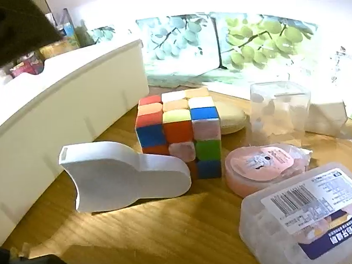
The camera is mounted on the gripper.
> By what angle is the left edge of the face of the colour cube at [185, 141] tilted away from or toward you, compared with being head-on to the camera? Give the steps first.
Normal (right, down, forward): x=0.02, y=0.52, z=-0.85
Result: toward by 3 degrees
